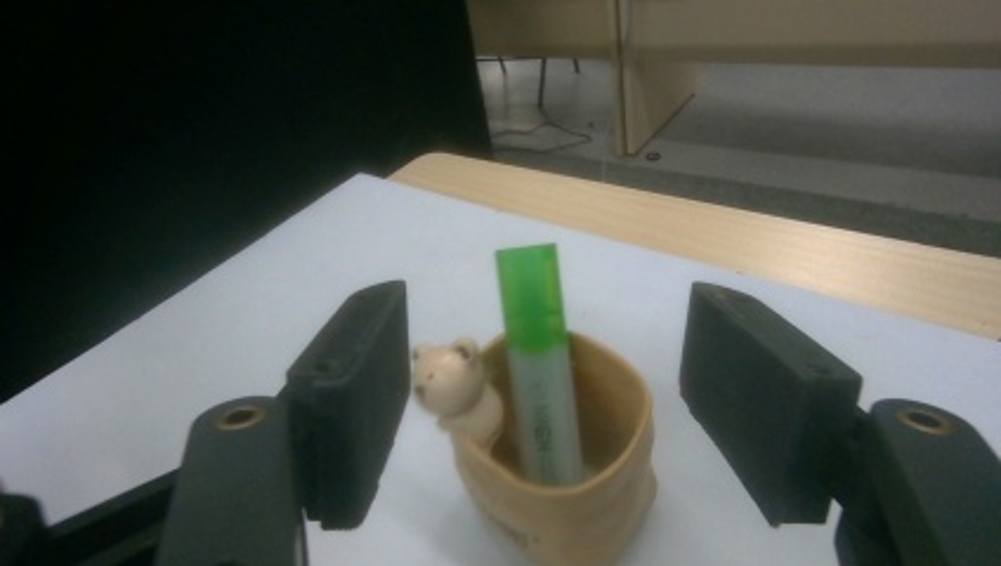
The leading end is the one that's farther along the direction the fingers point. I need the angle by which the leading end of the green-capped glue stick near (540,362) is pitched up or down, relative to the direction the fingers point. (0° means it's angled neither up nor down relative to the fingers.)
up by 74°
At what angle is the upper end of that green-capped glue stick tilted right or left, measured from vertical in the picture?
left by 7°
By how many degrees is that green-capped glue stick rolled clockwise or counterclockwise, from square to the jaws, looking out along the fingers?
counterclockwise by 8°
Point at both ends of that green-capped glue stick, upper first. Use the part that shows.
(525,246) and (556,486)
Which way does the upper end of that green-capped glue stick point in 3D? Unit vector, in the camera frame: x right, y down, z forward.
(-0.13, -0.99, -0.04)
